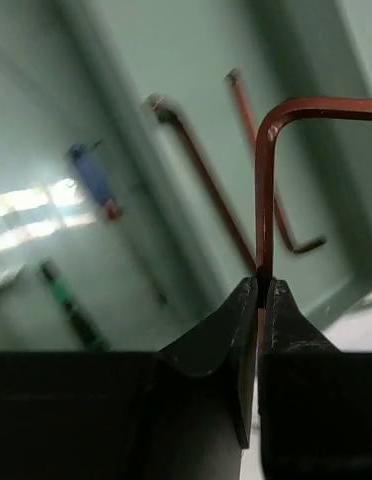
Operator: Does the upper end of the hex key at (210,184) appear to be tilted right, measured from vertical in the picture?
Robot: Nope
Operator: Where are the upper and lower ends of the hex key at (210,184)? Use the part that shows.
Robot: (161,90) and (255,270)
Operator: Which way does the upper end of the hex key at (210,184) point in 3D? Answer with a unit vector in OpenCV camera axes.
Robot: [-0.47, -0.87, -0.14]
